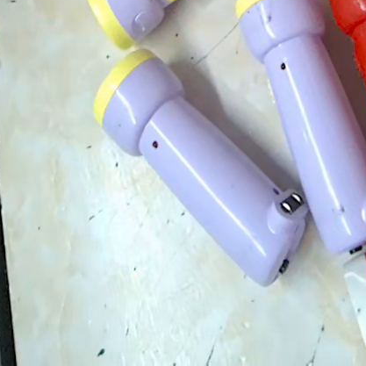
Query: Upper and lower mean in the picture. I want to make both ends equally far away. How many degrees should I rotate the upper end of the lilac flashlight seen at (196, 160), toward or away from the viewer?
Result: turn it 19 deg toward the viewer
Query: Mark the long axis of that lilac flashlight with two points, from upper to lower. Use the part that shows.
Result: (112, 70) and (289, 261)
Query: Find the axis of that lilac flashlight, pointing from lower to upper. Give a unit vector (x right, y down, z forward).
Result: x=-0.70, y=-0.64, z=0.31
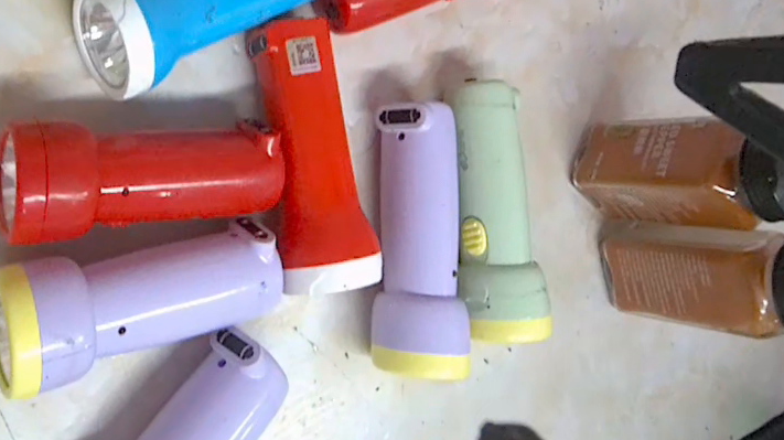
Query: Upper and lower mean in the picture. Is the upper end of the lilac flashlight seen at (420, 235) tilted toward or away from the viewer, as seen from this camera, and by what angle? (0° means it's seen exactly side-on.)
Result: 4 deg away
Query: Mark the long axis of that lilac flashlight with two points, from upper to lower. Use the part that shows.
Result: (420, 102) and (420, 378)
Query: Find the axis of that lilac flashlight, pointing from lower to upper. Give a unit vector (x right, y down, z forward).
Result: x=0.03, y=-1.00, z=0.09
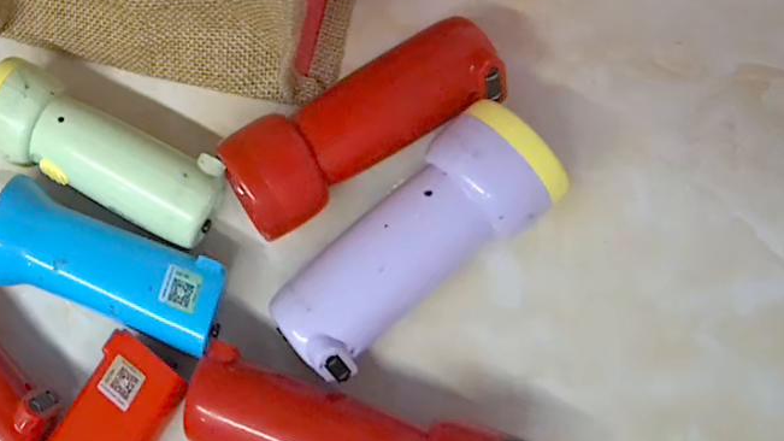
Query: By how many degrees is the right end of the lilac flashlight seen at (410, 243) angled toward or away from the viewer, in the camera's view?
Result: 6 deg away
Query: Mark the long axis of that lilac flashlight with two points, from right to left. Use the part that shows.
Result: (534, 132) and (292, 348)
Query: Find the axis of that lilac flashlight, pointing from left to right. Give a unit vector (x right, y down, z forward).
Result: x=0.75, y=-0.66, z=0.10
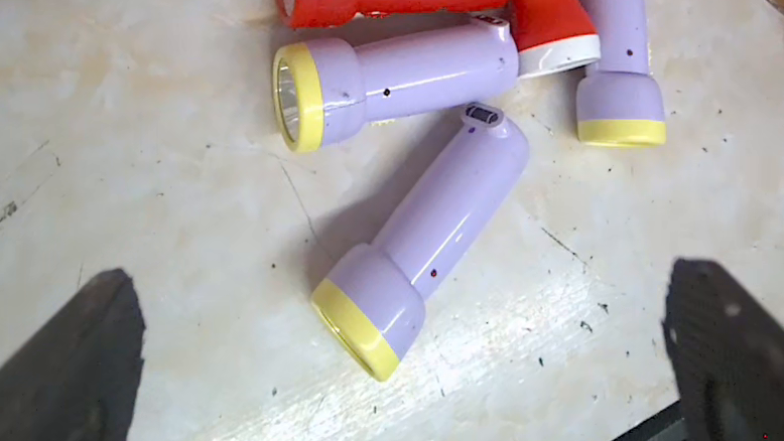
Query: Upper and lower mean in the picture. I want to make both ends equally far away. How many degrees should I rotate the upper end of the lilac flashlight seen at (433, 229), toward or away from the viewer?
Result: turn it 18 deg toward the viewer
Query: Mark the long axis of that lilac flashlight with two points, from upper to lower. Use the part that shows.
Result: (511, 121) and (346, 349)
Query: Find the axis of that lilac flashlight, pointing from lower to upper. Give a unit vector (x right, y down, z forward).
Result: x=0.64, y=-0.72, z=0.27
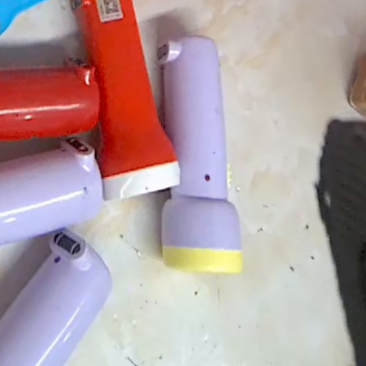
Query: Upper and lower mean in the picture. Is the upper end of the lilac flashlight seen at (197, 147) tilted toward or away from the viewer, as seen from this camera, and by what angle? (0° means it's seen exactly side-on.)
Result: 7 deg away
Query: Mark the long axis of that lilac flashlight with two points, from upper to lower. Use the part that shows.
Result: (189, 36) and (206, 272)
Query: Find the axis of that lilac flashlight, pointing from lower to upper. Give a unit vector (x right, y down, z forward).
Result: x=-0.03, y=-1.00, z=0.08
